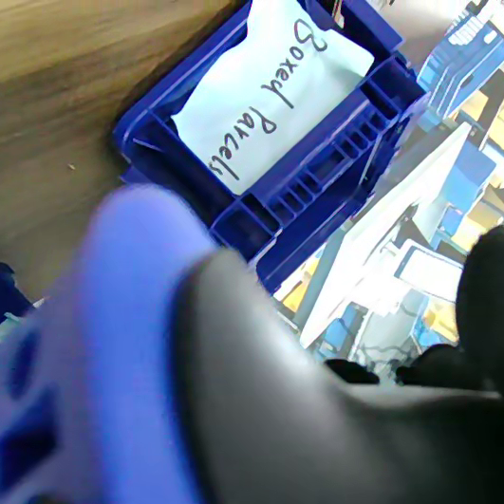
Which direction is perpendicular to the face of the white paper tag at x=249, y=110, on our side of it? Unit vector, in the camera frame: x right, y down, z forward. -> x=0.02, y=-0.14, z=-0.99
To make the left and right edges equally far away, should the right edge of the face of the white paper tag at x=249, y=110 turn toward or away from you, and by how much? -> Turn it toward me by 1°
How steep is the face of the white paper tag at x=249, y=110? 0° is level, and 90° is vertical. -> 86°
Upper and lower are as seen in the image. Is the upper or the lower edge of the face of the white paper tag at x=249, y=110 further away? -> The upper edge
